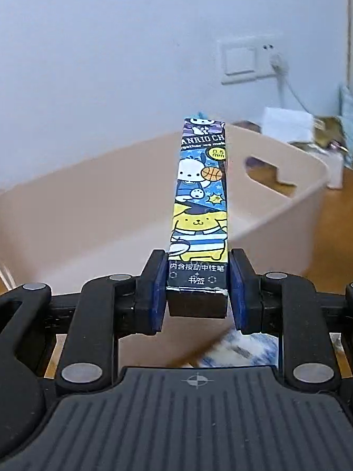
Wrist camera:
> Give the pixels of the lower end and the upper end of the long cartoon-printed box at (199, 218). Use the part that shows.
(195, 316) and (203, 118)
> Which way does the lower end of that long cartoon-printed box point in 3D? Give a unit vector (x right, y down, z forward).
x=-0.07, y=0.74, z=-0.67
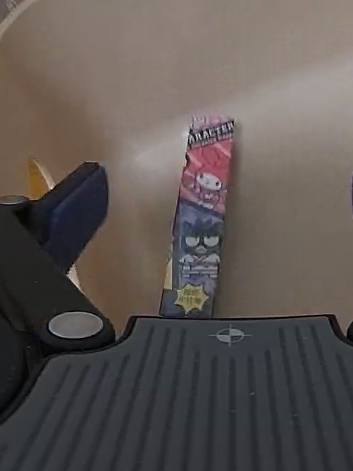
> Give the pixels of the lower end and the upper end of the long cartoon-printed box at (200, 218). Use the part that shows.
(188, 319) and (212, 116)
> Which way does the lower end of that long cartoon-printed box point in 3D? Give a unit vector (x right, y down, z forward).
x=-0.13, y=0.90, z=-0.41
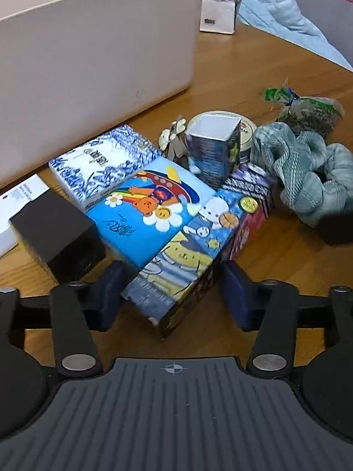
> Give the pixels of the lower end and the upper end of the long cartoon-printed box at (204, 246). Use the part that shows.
(139, 315) and (267, 173)
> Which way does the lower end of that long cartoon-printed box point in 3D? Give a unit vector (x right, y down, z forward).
x=-0.63, y=0.64, z=-0.44
